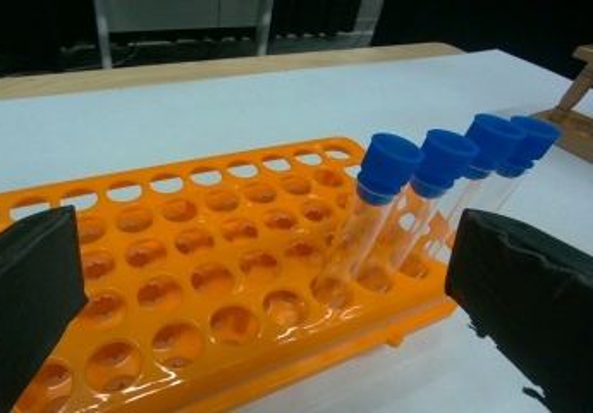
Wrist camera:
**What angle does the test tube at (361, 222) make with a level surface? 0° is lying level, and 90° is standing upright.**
86 degrees

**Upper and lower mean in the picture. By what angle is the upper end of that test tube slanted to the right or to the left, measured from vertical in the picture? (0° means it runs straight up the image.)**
right by 24 degrees

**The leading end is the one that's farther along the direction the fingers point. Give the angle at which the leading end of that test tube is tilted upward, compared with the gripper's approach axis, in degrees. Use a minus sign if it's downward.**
-61

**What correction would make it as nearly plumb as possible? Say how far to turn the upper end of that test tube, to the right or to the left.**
0 degrees

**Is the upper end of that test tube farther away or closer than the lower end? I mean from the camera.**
closer

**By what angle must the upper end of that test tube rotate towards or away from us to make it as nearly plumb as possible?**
turn it away from us by 4 degrees

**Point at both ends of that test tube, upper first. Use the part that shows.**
(399, 136) and (324, 304)

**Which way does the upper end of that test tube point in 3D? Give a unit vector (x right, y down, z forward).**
(0.17, -0.69, -0.70)

